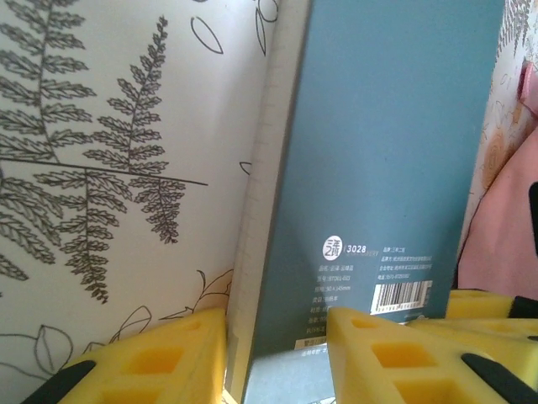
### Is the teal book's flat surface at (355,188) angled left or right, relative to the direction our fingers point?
right

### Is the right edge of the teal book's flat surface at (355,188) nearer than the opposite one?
no

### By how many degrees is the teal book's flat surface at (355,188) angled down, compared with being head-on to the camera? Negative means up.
11

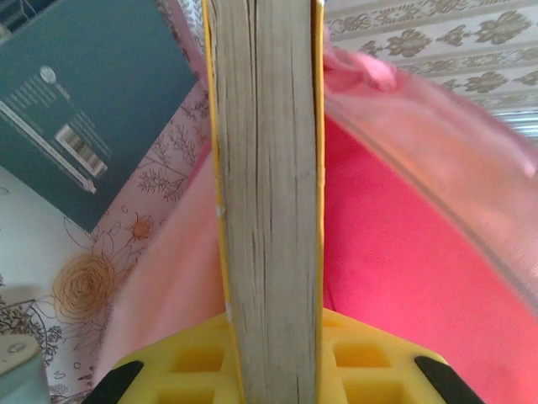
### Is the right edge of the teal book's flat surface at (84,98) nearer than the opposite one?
no

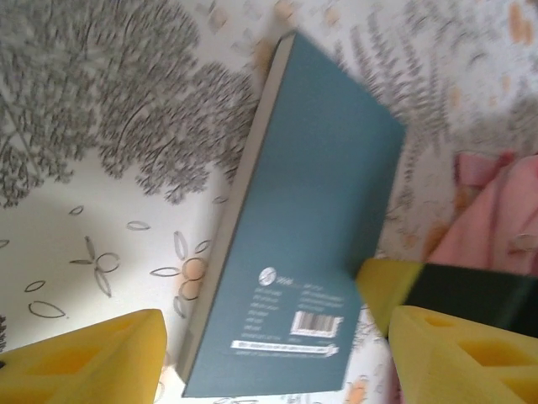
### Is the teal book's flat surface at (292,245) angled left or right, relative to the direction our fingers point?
right

